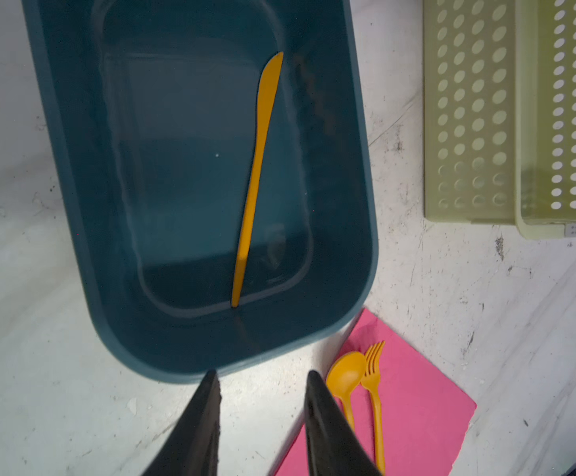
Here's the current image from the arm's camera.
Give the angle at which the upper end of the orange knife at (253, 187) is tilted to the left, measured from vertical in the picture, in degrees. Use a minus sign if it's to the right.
-9
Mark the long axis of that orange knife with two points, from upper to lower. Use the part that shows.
(274, 50) and (234, 308)
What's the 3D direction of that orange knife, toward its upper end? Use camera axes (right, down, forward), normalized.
[0.15, -0.99, 0.06]
